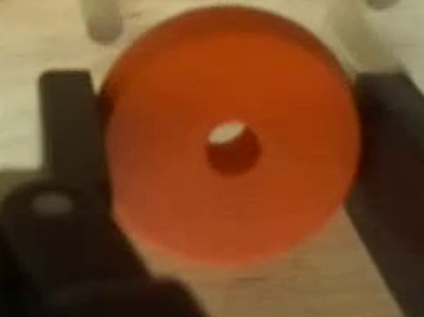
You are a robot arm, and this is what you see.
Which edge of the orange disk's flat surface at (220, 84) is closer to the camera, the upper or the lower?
upper

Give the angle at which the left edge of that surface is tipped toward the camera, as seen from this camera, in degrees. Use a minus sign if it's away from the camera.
9

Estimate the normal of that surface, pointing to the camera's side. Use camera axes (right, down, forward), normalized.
x=0.14, y=0.26, z=-0.95

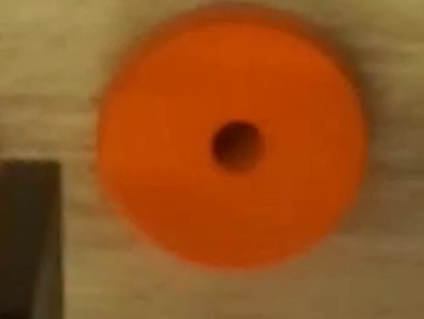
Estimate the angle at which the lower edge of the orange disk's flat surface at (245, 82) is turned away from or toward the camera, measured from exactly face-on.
18° away

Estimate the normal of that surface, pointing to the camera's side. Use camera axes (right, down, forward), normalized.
x=0.04, y=0.35, z=-0.93

